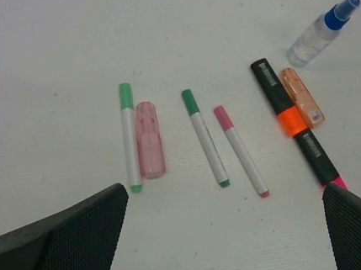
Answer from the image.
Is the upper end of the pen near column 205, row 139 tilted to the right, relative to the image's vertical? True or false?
false

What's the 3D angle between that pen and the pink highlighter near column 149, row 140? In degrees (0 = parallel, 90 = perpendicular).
15°

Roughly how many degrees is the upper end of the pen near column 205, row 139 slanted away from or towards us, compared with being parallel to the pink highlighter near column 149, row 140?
towards by 6°

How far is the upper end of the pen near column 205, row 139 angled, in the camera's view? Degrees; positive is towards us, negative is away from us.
-8

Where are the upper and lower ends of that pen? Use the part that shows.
column 184, row 90 and column 225, row 187

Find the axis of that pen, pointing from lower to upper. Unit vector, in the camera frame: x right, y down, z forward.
[-0.37, -0.91, 0.17]

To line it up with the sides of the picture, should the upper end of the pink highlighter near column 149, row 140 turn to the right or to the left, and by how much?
turn it right by 7°

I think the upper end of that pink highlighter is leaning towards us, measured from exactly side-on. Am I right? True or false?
false

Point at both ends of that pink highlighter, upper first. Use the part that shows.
column 144, row 102 and column 153, row 178

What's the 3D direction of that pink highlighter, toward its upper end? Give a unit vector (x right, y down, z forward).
[-0.13, -0.96, 0.26]

